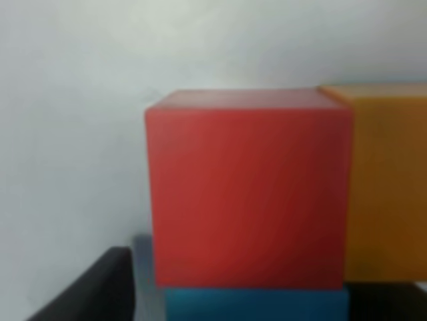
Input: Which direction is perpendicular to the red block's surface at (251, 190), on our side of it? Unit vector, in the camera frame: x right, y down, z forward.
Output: (-0.05, 0.28, -0.96)
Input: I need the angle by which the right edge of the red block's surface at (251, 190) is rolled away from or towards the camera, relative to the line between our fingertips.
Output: Towards by 3°
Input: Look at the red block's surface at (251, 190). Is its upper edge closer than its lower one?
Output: Yes
